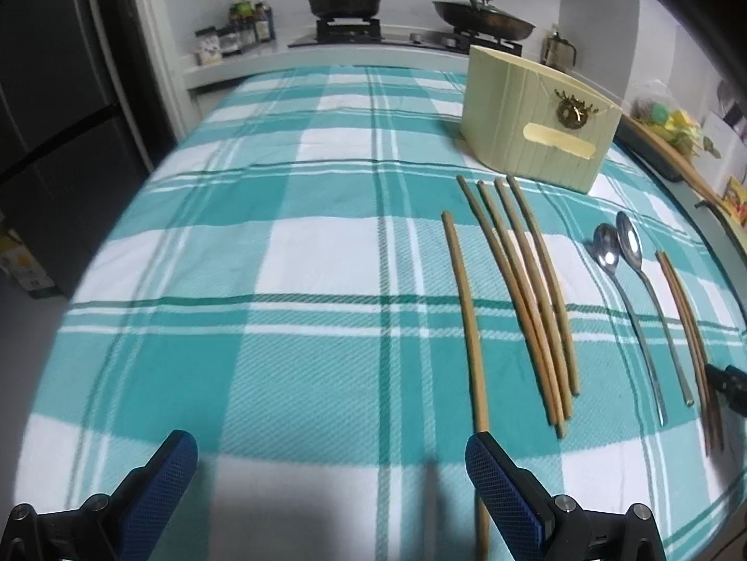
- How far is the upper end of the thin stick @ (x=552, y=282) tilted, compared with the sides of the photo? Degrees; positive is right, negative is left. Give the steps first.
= Ends: upper (x=510, y=175); lower (x=576, y=394)
Result: -17
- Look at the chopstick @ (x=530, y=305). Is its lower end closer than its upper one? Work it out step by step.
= Ends: lower (x=561, y=437); upper (x=477, y=181)
Axis, upper to lower (right, down, forward): (0.01, 0.74, -0.67)
Result: yes
